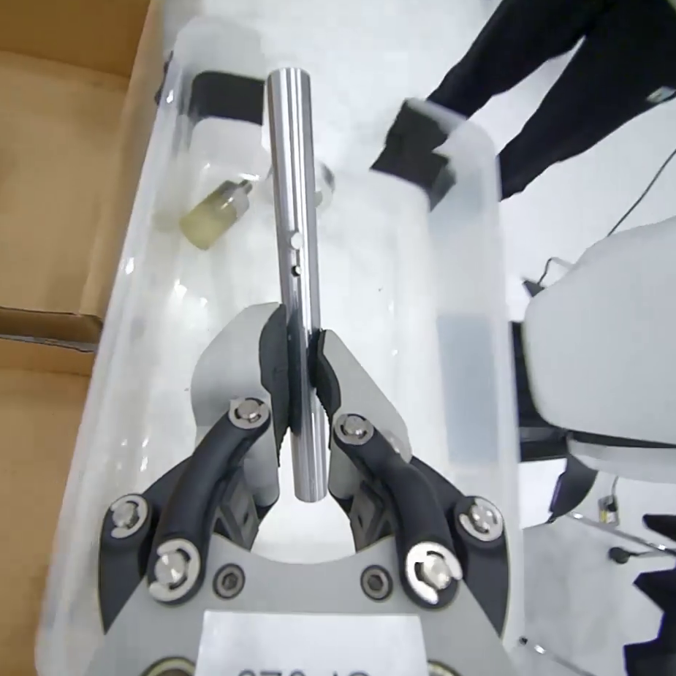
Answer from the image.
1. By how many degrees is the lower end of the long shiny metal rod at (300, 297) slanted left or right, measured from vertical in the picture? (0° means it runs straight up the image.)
Right by 2°
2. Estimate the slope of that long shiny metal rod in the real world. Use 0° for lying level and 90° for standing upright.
21°
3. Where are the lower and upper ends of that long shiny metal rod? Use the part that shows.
(308, 501) and (291, 68)
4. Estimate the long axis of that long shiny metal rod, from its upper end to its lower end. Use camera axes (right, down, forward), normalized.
[0.02, 0.98, 0.17]
